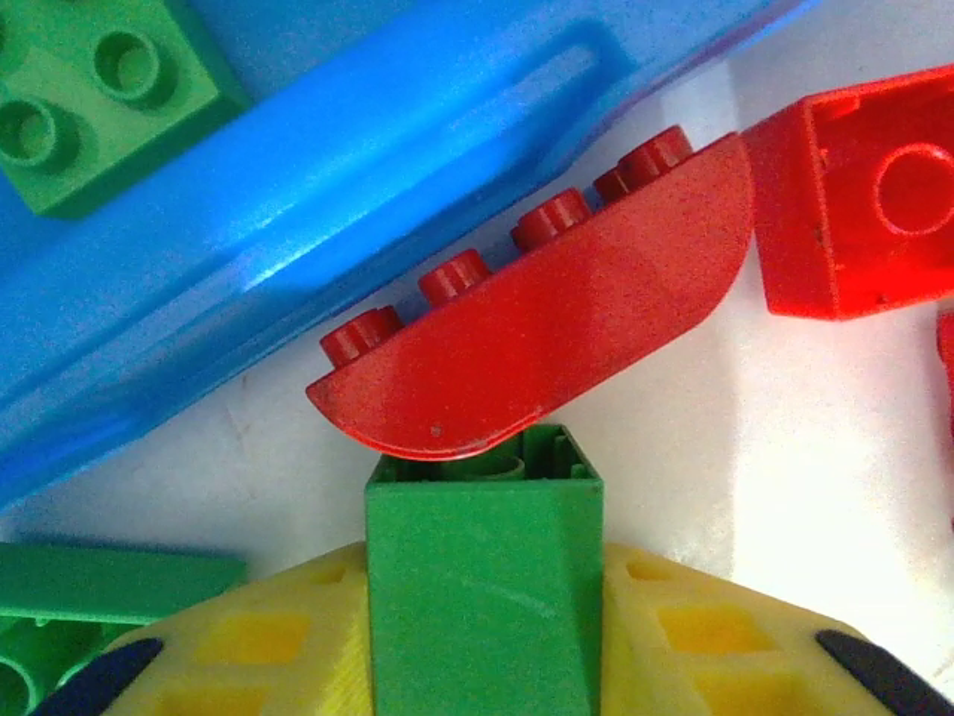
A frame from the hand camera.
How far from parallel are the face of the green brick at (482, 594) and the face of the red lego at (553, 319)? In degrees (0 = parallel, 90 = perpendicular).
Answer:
5 degrees
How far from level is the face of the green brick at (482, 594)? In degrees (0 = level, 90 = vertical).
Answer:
5 degrees
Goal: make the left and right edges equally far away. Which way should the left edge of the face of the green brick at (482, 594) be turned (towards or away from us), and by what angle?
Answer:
Turn it 2 degrees away from us
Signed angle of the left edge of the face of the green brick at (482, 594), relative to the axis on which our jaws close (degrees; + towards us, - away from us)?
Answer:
3
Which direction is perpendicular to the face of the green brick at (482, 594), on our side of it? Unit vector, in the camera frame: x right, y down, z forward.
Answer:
(0.03, 0.04, -1.00)
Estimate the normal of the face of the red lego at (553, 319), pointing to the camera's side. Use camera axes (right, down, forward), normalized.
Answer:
(0.02, 0.13, -0.99)
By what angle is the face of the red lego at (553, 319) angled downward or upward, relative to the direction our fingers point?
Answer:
18 degrees upward
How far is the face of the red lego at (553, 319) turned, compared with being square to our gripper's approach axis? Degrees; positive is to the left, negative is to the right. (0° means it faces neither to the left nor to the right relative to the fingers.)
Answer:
-2
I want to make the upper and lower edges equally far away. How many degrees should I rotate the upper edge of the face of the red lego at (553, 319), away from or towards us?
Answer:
Turn it 4 degrees away from us
